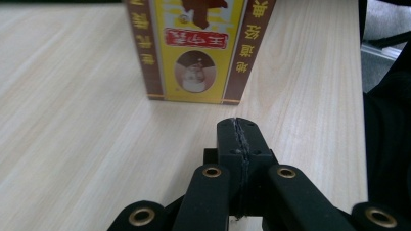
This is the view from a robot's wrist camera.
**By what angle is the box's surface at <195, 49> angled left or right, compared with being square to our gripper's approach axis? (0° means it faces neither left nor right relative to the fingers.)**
0°

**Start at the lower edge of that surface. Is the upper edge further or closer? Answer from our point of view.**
Closer

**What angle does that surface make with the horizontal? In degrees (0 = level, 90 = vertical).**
88°

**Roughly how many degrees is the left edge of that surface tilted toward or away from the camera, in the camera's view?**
4° away

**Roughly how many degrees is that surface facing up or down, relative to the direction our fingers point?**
42° down

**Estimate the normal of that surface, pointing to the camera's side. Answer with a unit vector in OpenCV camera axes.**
[-0.02, 0.84, -0.54]

